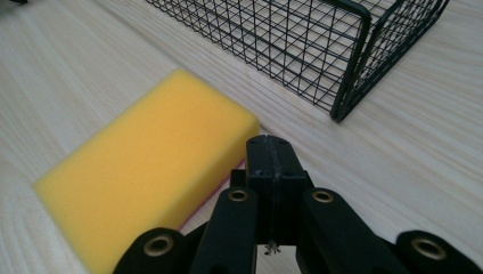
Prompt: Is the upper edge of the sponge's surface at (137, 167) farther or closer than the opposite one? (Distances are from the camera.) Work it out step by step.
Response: Normal (right, down, forward): x=-0.09, y=-0.49, z=-0.87
Result: Farther.

